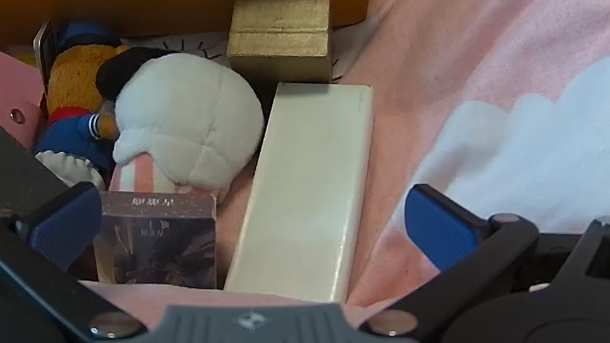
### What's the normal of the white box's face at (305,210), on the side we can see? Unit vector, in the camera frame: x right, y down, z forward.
x=-0.06, y=-0.43, z=-0.90

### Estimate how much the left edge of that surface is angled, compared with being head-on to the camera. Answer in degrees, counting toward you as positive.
-3

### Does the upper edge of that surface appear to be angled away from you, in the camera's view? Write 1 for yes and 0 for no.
1

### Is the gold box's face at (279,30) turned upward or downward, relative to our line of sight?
up

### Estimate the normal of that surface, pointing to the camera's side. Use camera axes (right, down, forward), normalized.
x=-0.07, y=-0.24, z=-0.97

